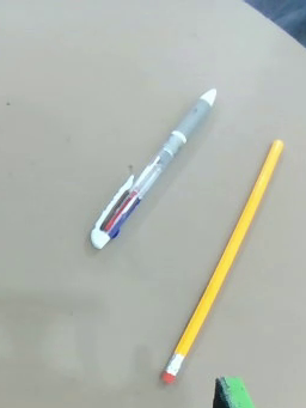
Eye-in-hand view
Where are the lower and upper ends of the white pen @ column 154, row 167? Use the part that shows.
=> column 92, row 244 and column 217, row 91
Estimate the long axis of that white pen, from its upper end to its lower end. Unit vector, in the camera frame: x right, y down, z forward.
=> (-0.58, 0.73, -0.37)
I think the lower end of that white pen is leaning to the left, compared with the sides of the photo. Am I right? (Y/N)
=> Y
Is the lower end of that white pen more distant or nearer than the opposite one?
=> nearer
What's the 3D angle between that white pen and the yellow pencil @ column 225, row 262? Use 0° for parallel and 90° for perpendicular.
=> 9°
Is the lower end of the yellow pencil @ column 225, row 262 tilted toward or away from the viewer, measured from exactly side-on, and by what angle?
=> toward the viewer by 25°
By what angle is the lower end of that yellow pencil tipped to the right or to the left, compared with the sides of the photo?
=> to the left by 25°
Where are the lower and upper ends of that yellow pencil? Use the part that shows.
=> column 165, row 381 and column 279, row 140
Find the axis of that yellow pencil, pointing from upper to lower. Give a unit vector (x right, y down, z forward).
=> (-0.45, 0.79, -0.42)
